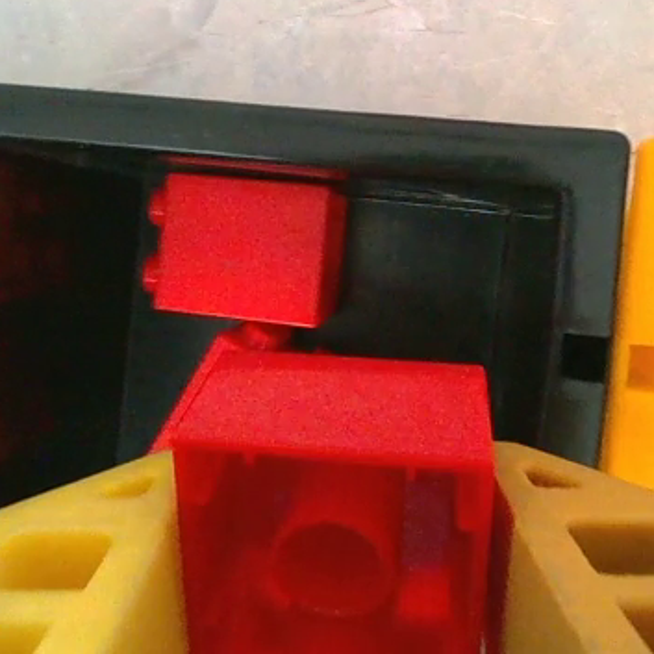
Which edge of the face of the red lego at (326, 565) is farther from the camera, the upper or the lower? lower
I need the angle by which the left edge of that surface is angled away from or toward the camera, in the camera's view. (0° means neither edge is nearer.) 7° away
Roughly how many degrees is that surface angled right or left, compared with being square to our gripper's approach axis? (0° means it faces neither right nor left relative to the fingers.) 5° left
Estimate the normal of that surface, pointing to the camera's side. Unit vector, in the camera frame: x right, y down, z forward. [-0.10, 0.35, -0.93]
